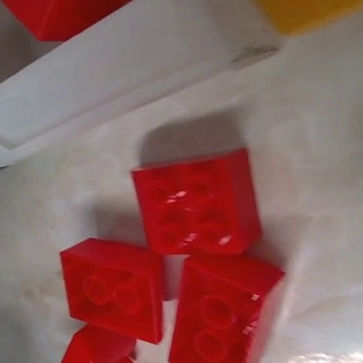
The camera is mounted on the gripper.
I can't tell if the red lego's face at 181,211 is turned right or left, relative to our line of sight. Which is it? Left
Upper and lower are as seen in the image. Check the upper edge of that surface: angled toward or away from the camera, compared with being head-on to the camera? Toward
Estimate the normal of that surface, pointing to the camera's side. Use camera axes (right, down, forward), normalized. (-0.58, 0.18, -0.80)
